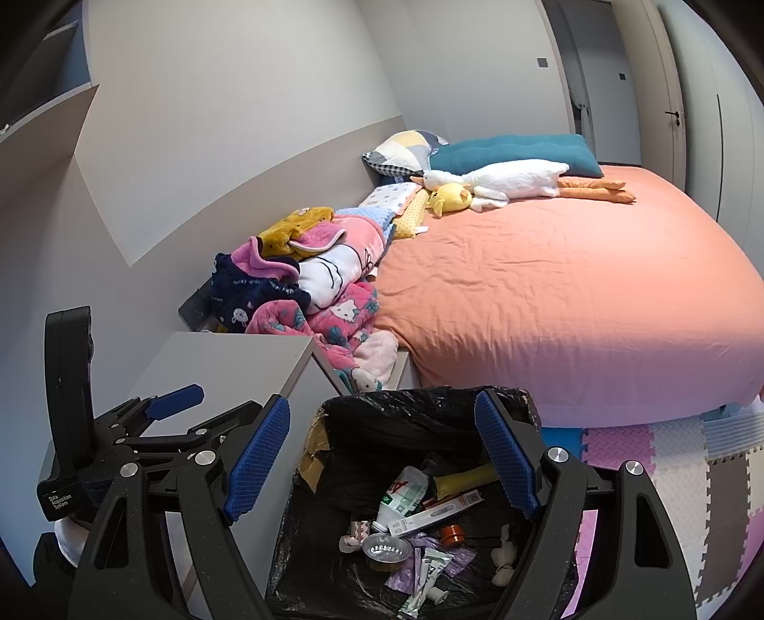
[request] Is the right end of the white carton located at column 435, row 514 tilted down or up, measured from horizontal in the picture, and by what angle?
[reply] up by 22 degrees
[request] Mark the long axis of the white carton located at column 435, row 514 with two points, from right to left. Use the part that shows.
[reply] column 480, row 494 and column 389, row 531
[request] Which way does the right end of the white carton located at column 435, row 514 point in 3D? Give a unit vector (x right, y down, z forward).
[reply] x=0.93, y=-0.36, z=0.10
